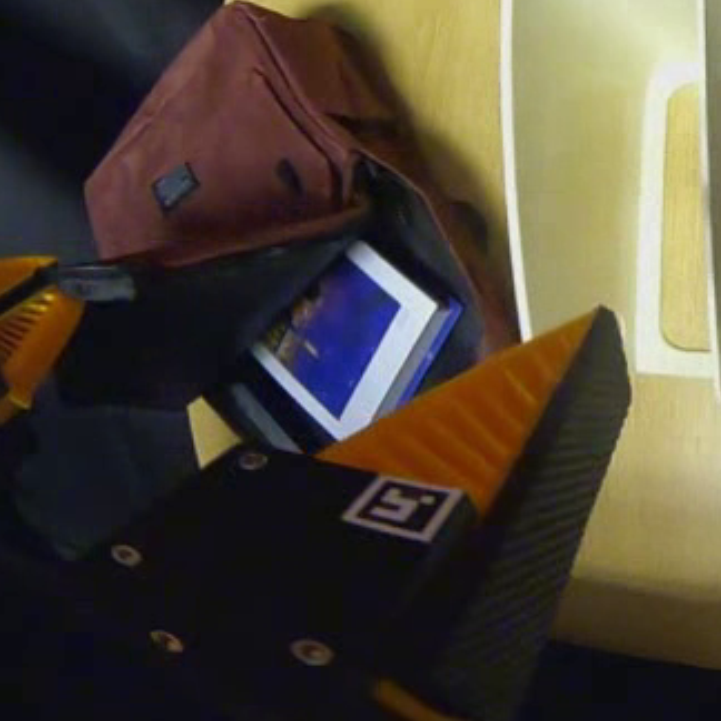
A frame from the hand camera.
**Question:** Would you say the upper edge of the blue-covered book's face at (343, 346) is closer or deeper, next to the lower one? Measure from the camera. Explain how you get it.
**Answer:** Normal (right, down, forward): [-0.67, 0.14, -0.73]
Result: Closer

